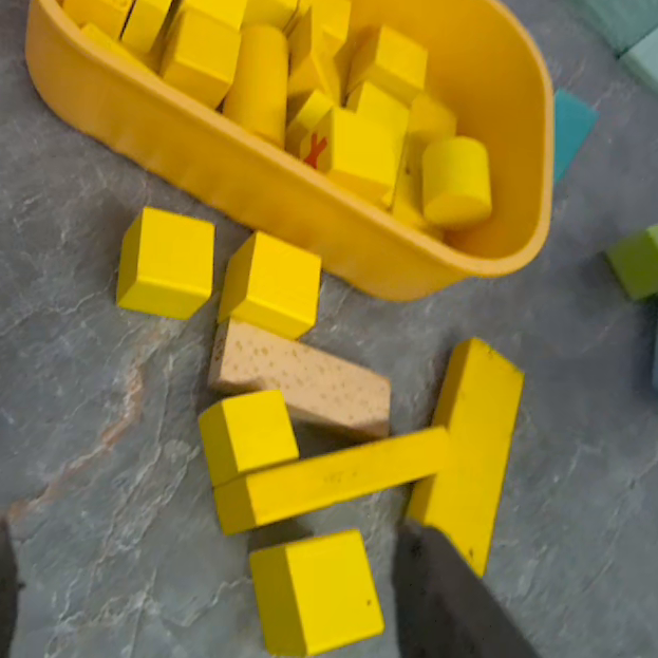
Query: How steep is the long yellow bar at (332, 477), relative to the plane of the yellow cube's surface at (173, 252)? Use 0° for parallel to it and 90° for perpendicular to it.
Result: 1°
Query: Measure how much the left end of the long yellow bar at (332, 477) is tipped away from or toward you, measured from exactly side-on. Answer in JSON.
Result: {"direction": "toward", "degrees": 33}
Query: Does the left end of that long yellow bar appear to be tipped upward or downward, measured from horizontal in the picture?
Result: down
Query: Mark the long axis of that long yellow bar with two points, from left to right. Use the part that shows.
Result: (217, 512) and (451, 442)
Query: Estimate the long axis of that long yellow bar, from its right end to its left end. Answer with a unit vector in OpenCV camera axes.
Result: (-0.80, 0.16, -0.57)
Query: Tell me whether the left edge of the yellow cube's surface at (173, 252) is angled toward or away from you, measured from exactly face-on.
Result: toward
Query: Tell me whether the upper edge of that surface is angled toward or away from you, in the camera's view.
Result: away
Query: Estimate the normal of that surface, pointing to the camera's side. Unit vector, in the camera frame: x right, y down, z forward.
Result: (0.49, -0.32, -0.81)
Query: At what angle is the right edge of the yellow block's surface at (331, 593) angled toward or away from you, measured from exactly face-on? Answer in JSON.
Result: {"direction": "away", "degrees": 31}
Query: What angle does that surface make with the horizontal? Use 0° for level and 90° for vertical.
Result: 1°
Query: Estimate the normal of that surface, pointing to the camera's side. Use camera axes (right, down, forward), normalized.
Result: (0.51, -0.32, -0.80)
